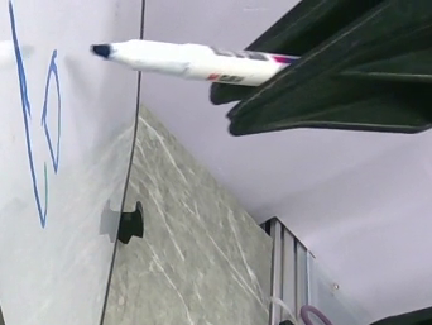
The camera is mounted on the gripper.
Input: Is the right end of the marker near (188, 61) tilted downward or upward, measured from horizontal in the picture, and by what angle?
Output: downward by 7 deg
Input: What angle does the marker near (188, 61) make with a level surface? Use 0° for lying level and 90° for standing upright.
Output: 16 deg
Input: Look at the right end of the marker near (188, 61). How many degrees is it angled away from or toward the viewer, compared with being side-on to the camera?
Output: away from the viewer by 41 deg
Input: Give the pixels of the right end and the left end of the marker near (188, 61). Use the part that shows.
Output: (292, 74) and (91, 48)
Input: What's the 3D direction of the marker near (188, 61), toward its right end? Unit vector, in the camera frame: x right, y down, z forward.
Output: x=0.72, y=0.05, z=0.69
